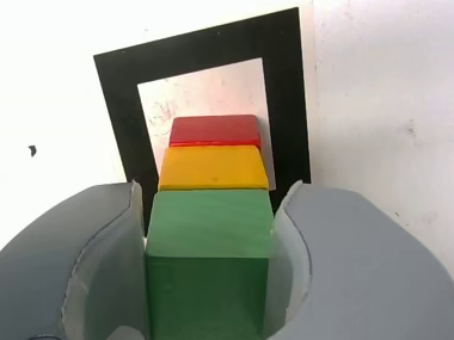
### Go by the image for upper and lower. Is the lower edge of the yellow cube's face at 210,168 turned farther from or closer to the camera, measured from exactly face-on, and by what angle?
closer to the camera by 69 deg

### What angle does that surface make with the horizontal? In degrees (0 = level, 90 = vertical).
88 deg

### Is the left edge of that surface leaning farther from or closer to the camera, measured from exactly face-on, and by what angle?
farther from the camera by 3 deg

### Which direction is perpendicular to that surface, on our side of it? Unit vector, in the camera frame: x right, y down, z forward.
x=-0.01, y=-0.93, z=-0.36

